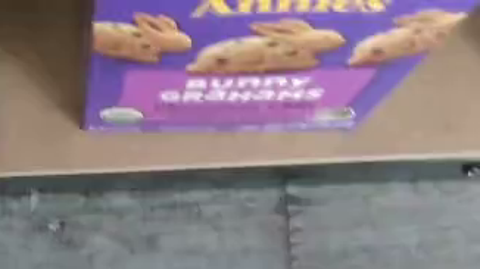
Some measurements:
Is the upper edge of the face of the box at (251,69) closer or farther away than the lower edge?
Closer.
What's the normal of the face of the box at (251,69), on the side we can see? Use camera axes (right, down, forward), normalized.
[0.03, 0.95, -0.31]
